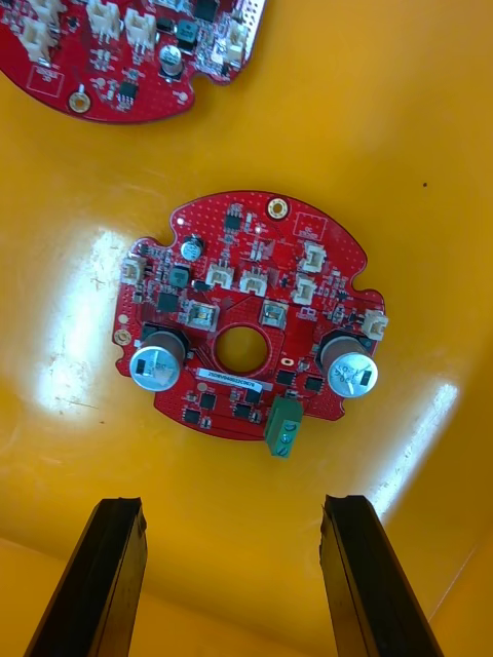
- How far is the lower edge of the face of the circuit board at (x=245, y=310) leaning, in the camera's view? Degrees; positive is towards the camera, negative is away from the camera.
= -18
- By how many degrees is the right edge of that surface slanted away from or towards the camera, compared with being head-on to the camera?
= 0°
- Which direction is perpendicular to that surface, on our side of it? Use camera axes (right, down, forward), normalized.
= [0.00, 0.35, -0.94]
